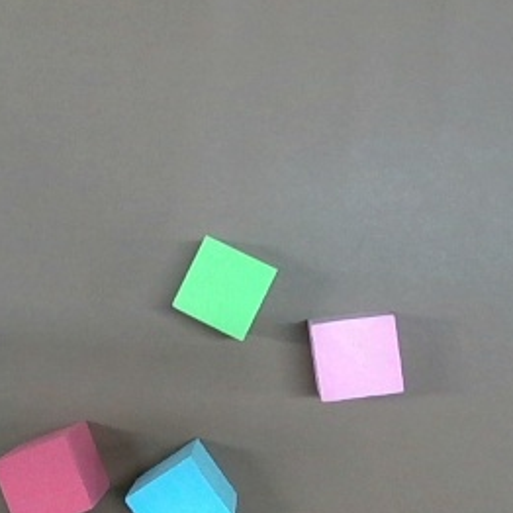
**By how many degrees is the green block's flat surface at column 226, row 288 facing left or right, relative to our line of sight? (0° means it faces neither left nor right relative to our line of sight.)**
Left by 6°

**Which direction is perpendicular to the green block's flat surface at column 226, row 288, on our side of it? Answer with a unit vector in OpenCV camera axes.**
x=-0.06, y=-0.05, z=-1.00

